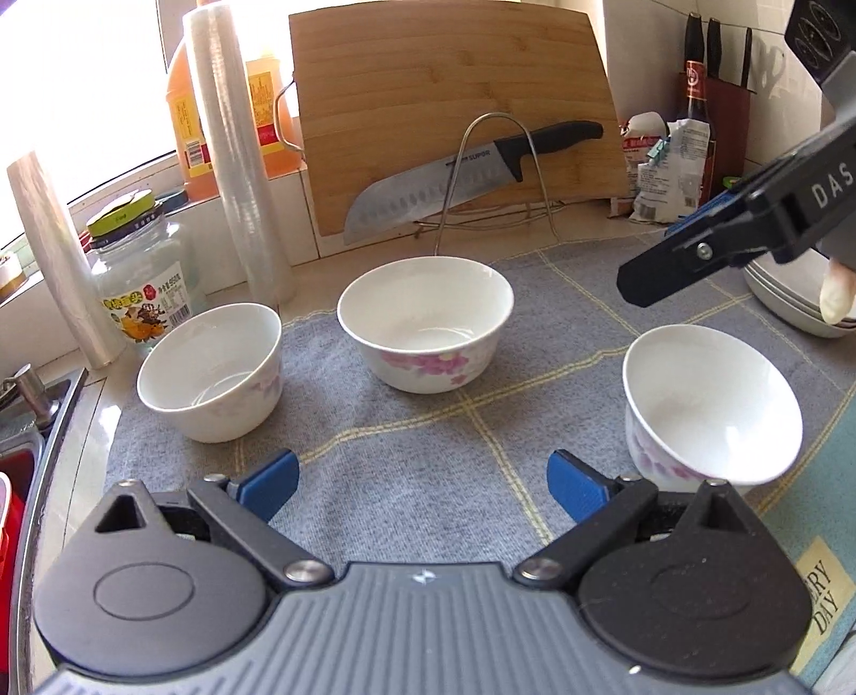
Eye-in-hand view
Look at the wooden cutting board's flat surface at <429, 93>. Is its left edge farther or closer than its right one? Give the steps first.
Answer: Normal (right, down, forward): x=0.21, y=0.25, z=-0.95
Result: Closer.
